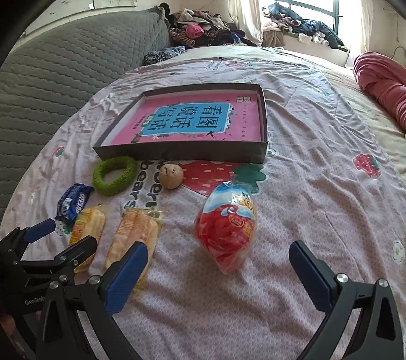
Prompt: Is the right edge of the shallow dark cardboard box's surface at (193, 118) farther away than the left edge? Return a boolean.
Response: False

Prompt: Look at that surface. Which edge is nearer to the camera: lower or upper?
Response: The lower edge.

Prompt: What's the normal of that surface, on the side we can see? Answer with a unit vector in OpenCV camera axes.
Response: (-0.15, -0.62, -0.77)

